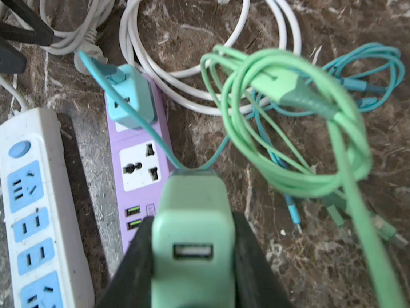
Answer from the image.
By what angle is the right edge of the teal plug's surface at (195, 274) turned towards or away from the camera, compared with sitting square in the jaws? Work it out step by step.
Normal (right, down, forward): x=0.07, y=0.26, z=-0.96
Line between the fingertips: x=1.00, y=-0.01, z=0.05
Result: Away from the camera by 1°
